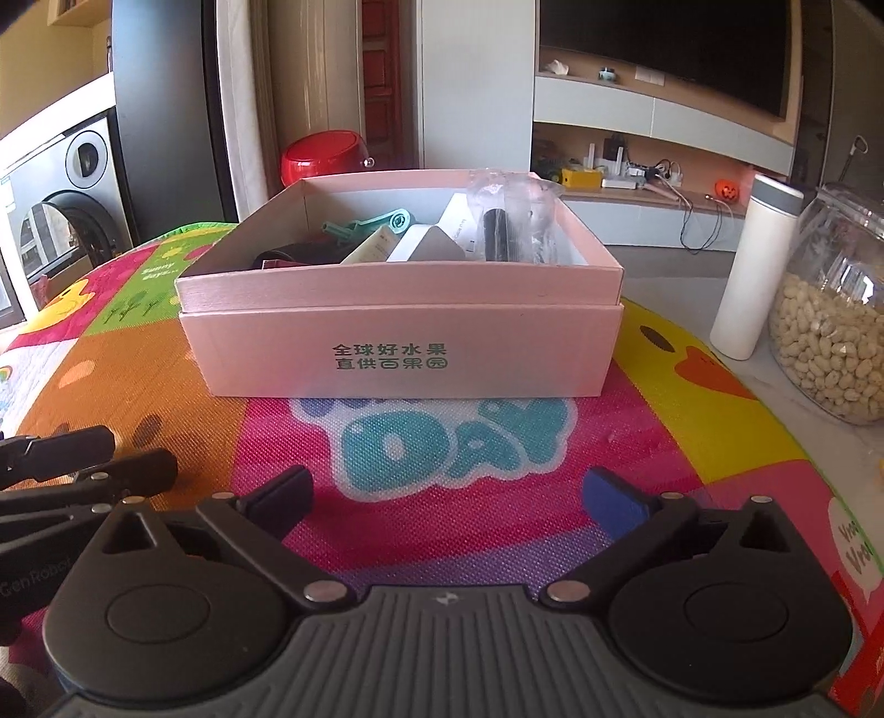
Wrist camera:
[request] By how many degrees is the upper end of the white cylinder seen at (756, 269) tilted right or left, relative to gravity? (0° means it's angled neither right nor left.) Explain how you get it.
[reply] Ends: upper (777, 180); lower (726, 355)
Axis, lower to upper (right, down, forward): x=-0.03, y=-0.81, z=-0.59
Up: x=0.00, y=-0.79, z=-0.61
Result: 2 deg left
